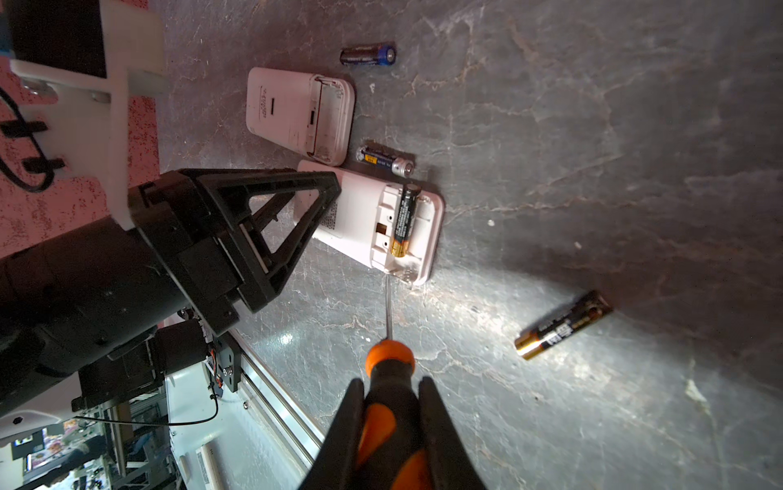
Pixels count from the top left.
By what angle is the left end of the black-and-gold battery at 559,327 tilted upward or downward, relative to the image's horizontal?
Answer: 31 degrees downward
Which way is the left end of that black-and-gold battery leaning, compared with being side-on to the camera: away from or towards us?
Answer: away from us
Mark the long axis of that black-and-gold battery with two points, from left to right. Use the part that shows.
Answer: 517,352 and 604,299
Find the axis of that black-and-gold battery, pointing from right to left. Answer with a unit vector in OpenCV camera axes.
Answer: (-0.52, 0.64, 0.56)
